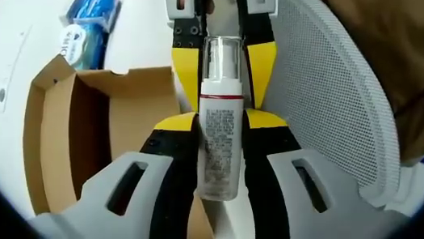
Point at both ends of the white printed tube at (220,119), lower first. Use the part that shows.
(217,200) and (222,36)

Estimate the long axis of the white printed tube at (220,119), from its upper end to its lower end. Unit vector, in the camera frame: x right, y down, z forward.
(-0.03, 0.99, 0.14)

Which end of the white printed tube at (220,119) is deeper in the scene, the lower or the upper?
Lower

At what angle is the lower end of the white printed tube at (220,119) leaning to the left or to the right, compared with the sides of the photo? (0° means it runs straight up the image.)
Left by 2 degrees

